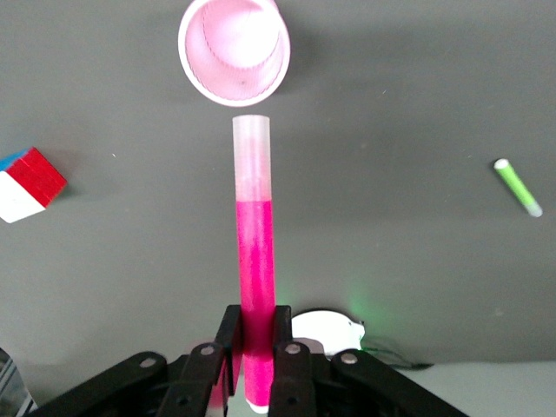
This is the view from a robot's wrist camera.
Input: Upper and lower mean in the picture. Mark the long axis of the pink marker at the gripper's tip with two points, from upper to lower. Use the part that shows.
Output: (251, 115) and (259, 413)
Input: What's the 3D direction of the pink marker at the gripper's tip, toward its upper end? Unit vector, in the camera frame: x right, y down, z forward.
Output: x=-0.02, y=-1.00, z=-0.06
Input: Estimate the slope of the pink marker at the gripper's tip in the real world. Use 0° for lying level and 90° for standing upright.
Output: 34 deg.
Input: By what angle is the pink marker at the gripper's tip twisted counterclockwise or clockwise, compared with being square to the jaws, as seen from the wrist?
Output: 0 deg.
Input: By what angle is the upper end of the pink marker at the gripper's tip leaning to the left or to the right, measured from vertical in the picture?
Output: Left by 1 deg.
